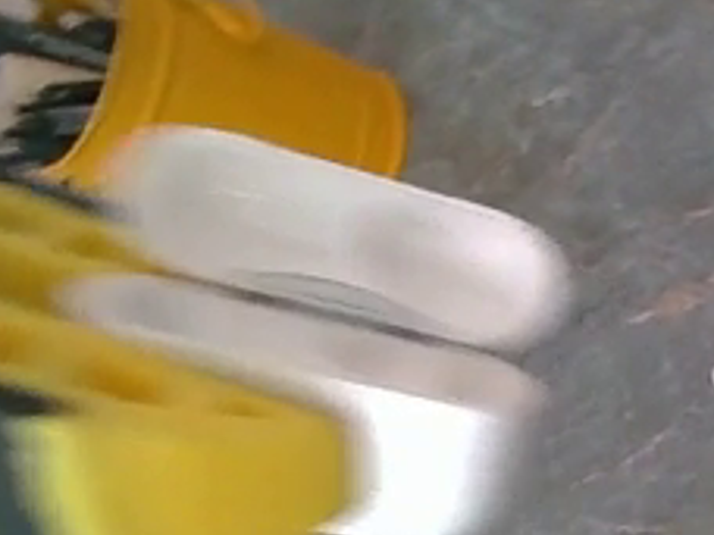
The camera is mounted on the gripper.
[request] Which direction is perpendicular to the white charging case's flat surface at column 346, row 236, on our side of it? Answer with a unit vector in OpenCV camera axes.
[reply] x=-0.06, y=-0.26, z=-0.96
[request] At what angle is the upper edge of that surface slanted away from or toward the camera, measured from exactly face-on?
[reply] 17 degrees away from the camera
